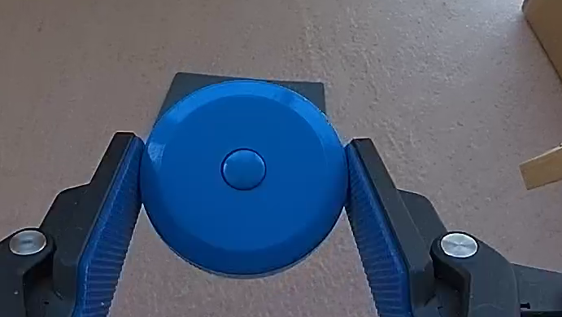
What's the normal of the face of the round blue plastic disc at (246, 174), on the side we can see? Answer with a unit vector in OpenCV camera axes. [0.07, -0.27, -0.96]
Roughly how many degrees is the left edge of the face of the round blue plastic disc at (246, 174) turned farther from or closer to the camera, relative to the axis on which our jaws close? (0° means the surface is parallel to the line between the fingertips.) farther by 1°
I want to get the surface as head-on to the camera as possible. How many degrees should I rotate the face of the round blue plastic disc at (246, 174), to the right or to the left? 0°
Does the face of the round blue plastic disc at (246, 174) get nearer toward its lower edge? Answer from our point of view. yes
